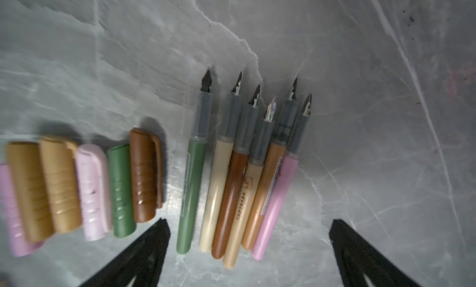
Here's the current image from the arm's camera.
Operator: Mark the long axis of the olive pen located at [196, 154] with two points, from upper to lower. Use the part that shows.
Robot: [208, 70] and [182, 254]
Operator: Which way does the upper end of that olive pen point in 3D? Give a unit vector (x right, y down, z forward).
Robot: x=0.17, y=-0.97, z=-0.16
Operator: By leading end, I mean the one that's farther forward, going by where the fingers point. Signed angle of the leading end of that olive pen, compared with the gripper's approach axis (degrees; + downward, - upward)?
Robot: -69
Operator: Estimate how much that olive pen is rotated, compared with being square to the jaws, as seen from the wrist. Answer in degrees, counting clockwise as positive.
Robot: 11
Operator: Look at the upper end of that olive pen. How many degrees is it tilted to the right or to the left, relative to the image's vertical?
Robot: 8° to the right
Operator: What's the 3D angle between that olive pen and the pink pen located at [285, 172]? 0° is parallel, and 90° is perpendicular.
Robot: 7°
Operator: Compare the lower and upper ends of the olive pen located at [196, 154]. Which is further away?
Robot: the lower end
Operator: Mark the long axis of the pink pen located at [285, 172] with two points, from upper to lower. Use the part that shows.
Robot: [311, 94] and [257, 260]
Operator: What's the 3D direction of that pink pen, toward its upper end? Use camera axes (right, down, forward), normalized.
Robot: x=0.28, y=-0.94, z=-0.19
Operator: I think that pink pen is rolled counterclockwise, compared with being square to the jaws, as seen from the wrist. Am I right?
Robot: nope
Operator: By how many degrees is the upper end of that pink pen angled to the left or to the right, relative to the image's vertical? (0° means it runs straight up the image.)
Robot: 18° to the right
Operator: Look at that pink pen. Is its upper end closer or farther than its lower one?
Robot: closer
